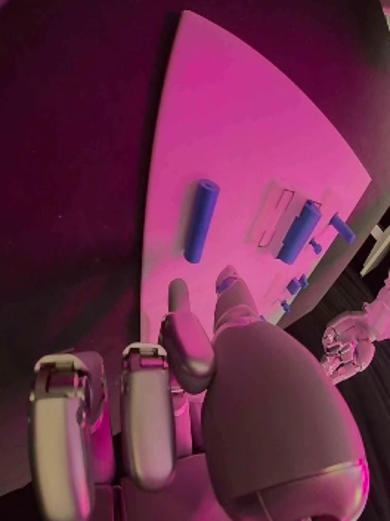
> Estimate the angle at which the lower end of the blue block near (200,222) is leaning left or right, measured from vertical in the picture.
left by 12 degrees
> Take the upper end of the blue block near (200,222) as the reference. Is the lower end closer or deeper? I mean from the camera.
deeper
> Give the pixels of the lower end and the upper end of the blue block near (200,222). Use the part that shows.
(191,262) and (209,181)
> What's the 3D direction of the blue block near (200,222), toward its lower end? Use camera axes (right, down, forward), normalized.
[-0.20, 0.75, 0.63]
